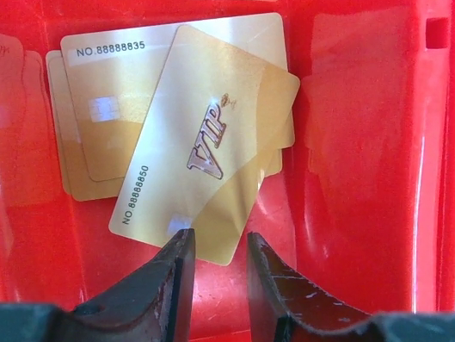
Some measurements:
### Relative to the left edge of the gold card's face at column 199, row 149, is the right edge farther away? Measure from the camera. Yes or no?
yes

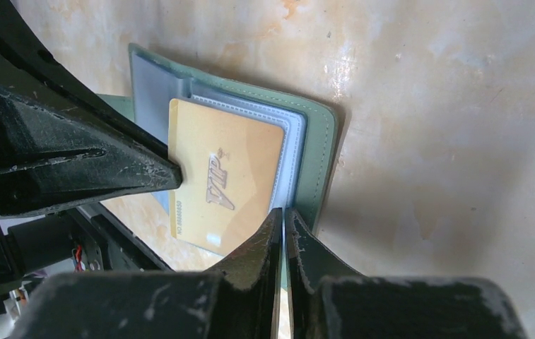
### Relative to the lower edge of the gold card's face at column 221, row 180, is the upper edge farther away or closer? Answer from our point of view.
closer

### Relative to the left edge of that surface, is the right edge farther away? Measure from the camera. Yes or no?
no

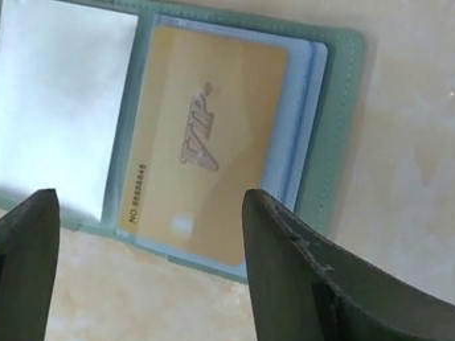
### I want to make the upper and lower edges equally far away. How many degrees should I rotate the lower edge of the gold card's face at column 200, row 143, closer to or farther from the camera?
turn it 6 deg closer to the camera

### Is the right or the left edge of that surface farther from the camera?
the left edge

